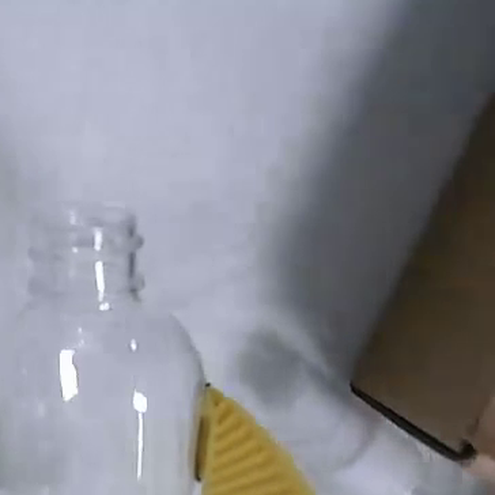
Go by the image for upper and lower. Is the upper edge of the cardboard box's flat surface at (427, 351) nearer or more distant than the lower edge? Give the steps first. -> Normal (right, down, forward): (-0.80, -0.42, -0.42)
Result: more distant
